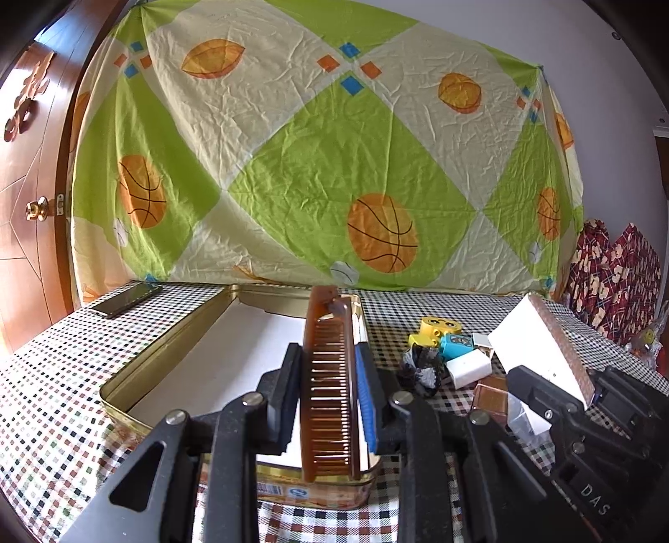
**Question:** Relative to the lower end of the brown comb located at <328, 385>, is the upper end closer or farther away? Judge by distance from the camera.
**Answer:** Farther away.

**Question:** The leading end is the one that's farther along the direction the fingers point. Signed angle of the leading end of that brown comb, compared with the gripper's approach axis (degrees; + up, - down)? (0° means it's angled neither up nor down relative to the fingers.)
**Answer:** 36

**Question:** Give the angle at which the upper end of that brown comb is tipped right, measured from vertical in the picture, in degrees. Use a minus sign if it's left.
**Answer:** 1

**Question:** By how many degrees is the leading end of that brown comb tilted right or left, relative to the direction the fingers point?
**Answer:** 1 deg right.

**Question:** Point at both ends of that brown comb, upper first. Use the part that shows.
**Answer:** <329, 286> and <326, 482>

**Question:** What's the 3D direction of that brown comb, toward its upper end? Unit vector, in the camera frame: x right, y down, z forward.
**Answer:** (-0.01, -0.75, 0.66)

